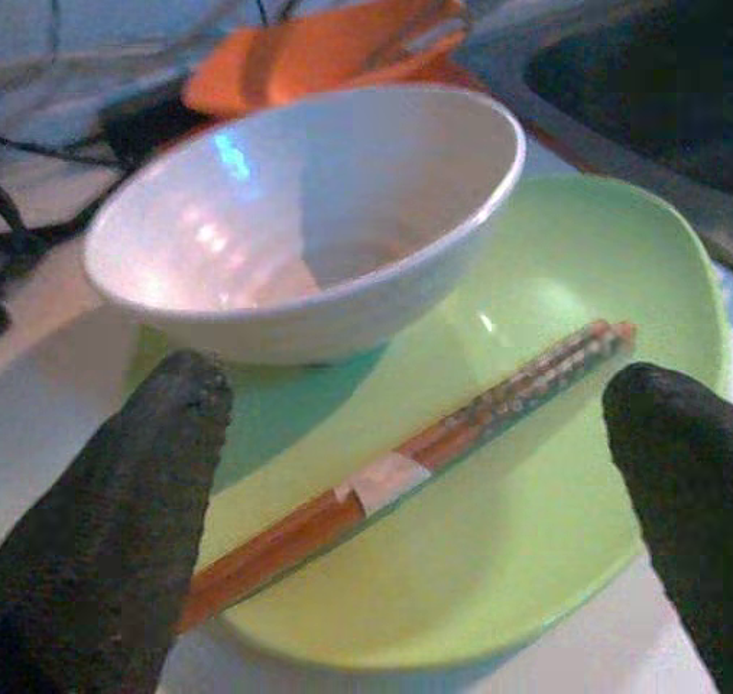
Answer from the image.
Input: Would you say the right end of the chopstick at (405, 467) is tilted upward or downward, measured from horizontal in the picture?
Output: up
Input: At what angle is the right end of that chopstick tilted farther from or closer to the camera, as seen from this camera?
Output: 25° farther
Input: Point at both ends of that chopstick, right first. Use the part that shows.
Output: (630, 321) and (172, 618)
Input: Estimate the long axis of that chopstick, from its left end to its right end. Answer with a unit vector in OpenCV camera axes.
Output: [0.81, -0.43, 0.39]
